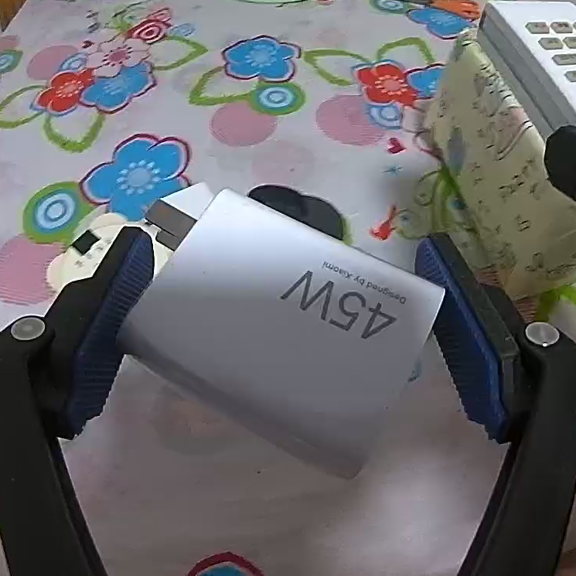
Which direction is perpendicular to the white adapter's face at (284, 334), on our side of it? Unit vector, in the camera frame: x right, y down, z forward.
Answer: x=0.03, y=-0.33, z=-0.94
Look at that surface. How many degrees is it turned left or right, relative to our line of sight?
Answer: right by 2 degrees
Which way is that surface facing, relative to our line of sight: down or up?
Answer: up
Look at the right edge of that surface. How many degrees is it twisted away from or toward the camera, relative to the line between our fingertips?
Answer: 0 degrees
